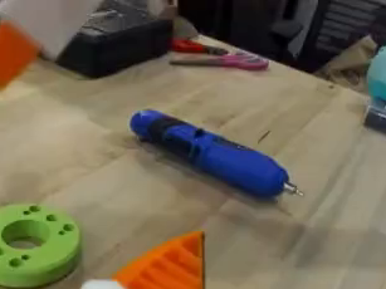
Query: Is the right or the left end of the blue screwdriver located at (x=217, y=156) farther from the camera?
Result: Left.
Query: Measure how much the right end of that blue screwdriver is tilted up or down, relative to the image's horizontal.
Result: Down by 25 degrees.
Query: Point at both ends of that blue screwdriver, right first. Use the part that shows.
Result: (x=301, y=196) and (x=132, y=116)
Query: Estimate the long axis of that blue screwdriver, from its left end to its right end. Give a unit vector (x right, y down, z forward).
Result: (0.82, 0.38, -0.43)
